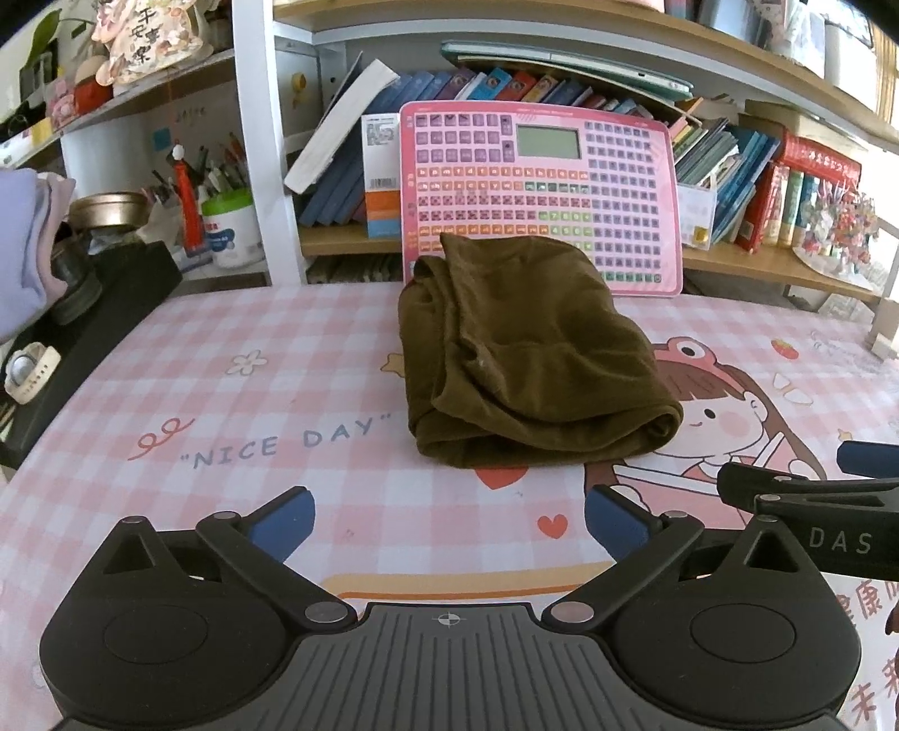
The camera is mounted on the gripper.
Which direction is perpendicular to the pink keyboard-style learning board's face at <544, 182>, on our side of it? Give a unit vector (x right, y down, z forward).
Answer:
x=0.05, y=0.16, z=-0.99
